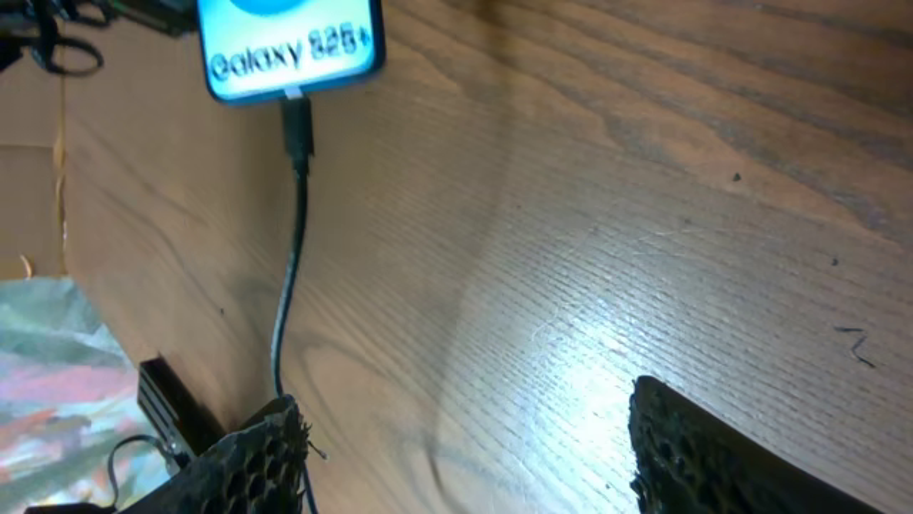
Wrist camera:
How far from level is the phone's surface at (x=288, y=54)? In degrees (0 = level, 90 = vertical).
23 degrees.
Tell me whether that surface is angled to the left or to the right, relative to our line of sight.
To the left.
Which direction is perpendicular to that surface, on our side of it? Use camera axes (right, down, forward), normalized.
(-0.23, 0.13, -0.96)
